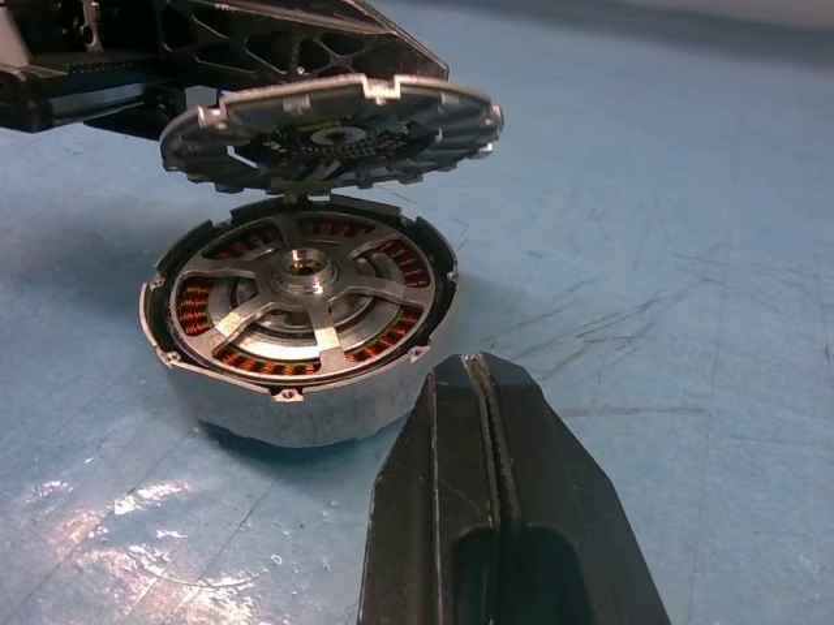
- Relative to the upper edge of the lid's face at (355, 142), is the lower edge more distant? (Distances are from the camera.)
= Yes
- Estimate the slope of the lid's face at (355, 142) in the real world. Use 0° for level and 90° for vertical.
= 42°
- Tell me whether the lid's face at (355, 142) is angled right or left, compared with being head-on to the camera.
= Right
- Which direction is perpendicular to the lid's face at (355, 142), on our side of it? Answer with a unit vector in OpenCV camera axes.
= x=0.10, y=0.99, z=0.05
